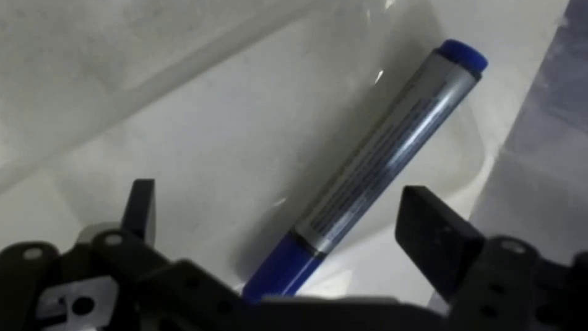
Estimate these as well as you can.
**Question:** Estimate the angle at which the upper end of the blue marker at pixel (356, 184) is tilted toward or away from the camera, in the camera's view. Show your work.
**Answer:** Ends: upper (472, 48); lower (252, 306)
Axis, lower to upper (right, down, forward): x=0.58, y=-0.77, z=-0.27
Result: toward by 14 degrees

